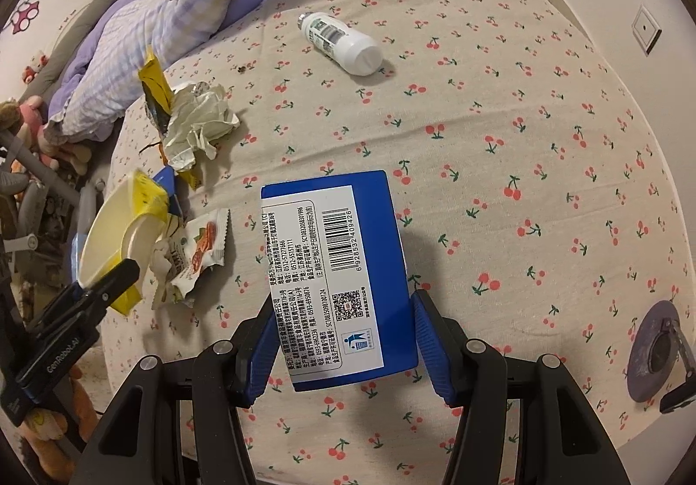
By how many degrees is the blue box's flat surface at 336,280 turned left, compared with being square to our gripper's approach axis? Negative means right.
-7
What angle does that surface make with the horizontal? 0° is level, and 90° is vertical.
23°
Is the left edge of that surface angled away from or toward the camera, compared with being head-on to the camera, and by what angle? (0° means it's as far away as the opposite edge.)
Toward by 4°
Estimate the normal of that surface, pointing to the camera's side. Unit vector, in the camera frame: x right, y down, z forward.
x=0.11, y=-0.11, z=-0.99
